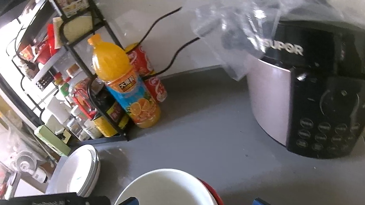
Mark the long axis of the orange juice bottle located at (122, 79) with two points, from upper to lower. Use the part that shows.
(92, 35) and (154, 124)
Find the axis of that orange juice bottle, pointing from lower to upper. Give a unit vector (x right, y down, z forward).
[-0.40, -0.77, -0.49]
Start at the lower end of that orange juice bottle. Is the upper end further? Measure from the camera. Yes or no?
no
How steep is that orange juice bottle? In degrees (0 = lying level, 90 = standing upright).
85°
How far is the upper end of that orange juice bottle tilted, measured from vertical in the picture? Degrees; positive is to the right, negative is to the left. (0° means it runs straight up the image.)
-35
